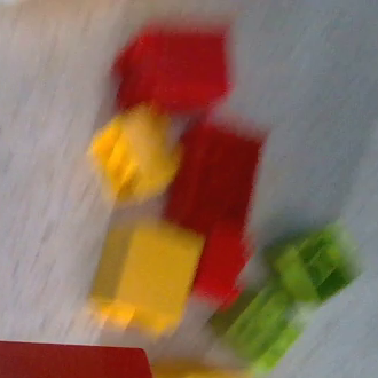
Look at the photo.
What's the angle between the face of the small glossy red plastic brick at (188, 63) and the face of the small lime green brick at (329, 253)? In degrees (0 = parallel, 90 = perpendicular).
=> 5°
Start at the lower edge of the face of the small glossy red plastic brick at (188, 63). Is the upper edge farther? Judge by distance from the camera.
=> yes
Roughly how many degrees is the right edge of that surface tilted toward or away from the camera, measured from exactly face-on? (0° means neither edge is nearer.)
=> away by 32°
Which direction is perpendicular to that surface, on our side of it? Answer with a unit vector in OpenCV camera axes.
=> [0.51, -0.15, -0.85]
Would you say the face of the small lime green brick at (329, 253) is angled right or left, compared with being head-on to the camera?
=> right
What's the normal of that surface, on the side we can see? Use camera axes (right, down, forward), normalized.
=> [0.44, -0.18, -0.88]
